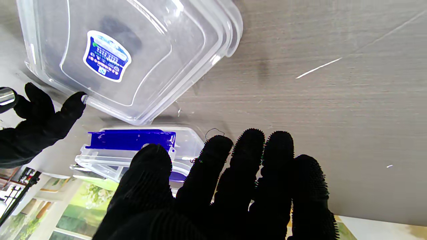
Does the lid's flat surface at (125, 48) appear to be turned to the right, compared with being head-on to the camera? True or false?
False.

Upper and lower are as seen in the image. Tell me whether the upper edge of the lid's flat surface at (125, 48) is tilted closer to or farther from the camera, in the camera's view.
Closer to the camera.

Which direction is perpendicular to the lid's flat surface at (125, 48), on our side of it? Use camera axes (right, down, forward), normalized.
x=-0.17, y=0.82, z=-0.55

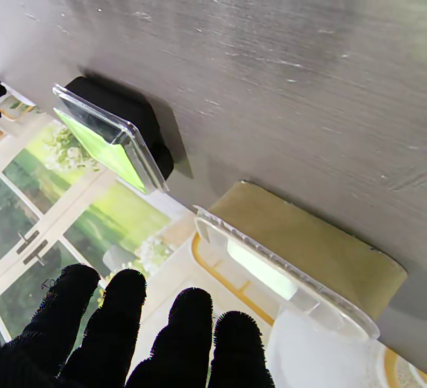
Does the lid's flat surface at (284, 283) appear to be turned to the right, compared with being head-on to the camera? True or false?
False.

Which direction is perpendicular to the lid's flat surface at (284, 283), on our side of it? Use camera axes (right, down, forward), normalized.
x=-0.64, y=0.68, z=-0.35

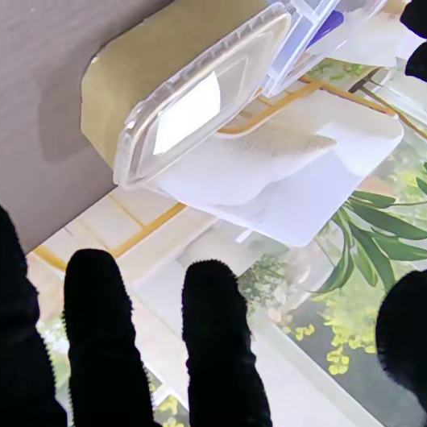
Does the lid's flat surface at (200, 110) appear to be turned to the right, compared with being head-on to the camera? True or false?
True.

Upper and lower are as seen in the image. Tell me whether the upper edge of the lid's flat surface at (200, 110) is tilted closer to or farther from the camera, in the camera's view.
Closer to the camera.

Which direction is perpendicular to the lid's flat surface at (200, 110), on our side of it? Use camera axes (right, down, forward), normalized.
x=0.69, y=0.70, z=-0.17

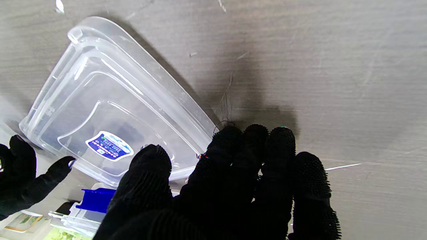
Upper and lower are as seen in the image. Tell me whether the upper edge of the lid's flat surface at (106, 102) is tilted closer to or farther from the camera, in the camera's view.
Closer to the camera.

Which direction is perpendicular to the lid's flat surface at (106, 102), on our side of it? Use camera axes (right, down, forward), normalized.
x=-0.20, y=0.68, z=-0.71

